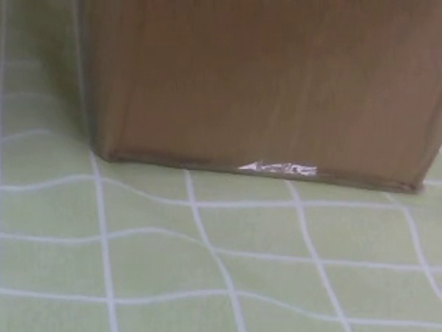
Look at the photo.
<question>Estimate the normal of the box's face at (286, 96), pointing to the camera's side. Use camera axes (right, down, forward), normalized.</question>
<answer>x=0.11, y=0.50, z=-0.86</answer>
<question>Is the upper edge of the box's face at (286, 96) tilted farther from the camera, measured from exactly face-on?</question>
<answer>Nope</answer>
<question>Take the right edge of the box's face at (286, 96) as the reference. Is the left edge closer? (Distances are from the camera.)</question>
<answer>Yep</answer>
